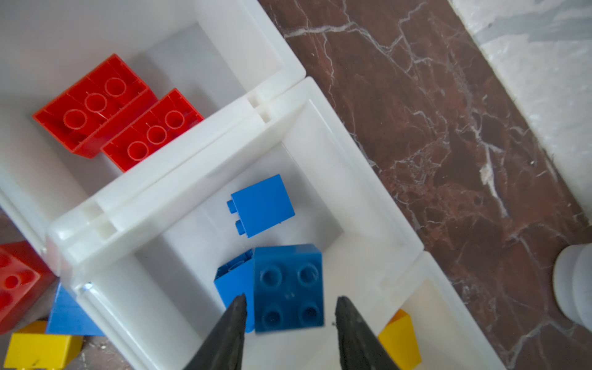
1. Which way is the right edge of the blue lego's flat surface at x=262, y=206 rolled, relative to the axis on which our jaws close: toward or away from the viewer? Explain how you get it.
Normal (right, down, forward): x=0.27, y=-0.08, z=-0.96
Line between the fingertips: x=1.00, y=0.00, z=0.05
Result: away
